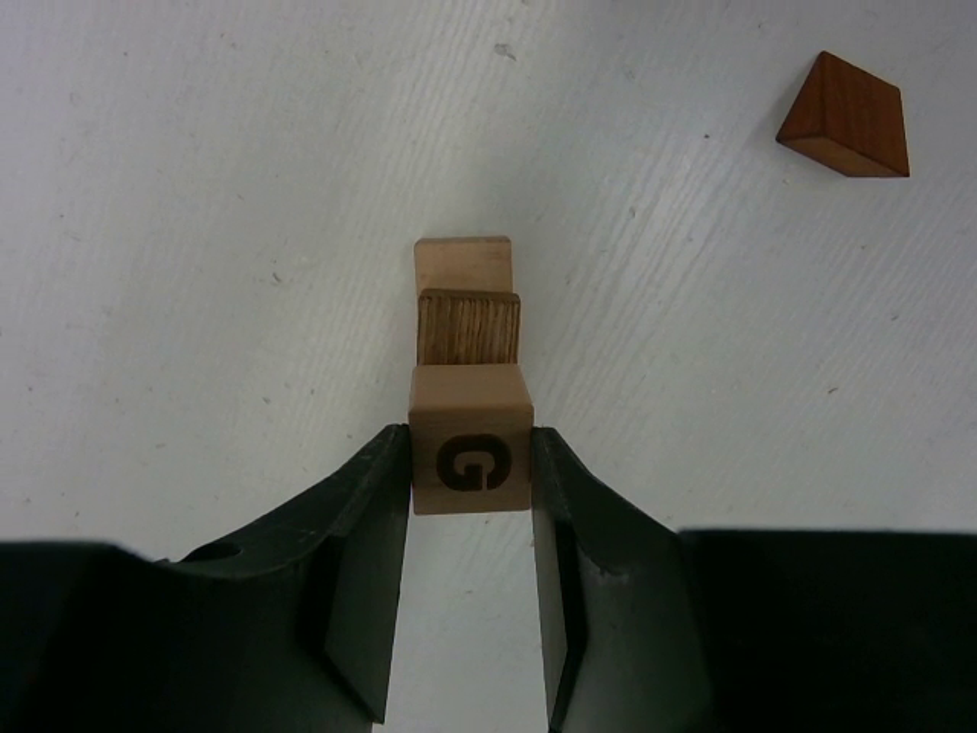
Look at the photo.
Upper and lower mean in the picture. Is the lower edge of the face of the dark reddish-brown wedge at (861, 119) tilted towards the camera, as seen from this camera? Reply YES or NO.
YES
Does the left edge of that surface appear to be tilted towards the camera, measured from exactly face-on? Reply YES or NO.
YES
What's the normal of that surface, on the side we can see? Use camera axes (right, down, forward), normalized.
x=0.14, y=-0.26, z=-0.95
